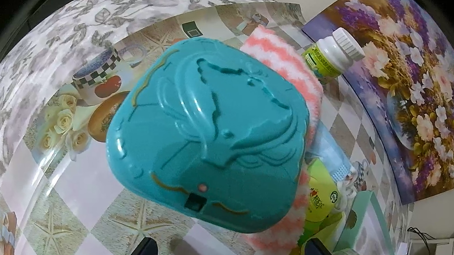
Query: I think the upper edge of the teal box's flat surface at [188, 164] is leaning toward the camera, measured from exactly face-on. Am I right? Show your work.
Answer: Normal (right, down, forward): (0.33, -0.33, -0.88)
Result: No
